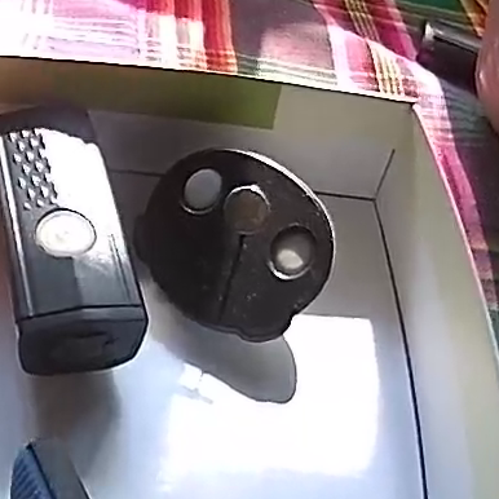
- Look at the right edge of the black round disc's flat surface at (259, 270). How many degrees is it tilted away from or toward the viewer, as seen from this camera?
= Toward the viewer by 1 degree
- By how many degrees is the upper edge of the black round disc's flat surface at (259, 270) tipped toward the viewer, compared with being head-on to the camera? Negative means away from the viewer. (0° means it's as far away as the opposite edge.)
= -12
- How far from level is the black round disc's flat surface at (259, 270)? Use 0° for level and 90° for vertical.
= 33 degrees
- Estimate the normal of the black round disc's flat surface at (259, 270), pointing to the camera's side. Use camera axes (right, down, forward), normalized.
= x=-0.04, y=-0.24, z=-0.97
